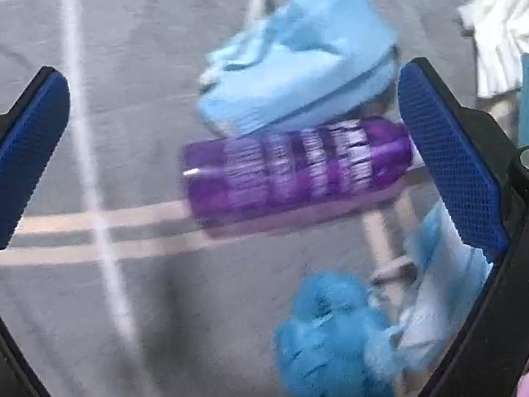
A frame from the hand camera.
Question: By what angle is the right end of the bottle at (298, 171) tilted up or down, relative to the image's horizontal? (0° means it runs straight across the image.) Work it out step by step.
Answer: Ends: right (411, 147); left (184, 185)
Result: 10 deg up

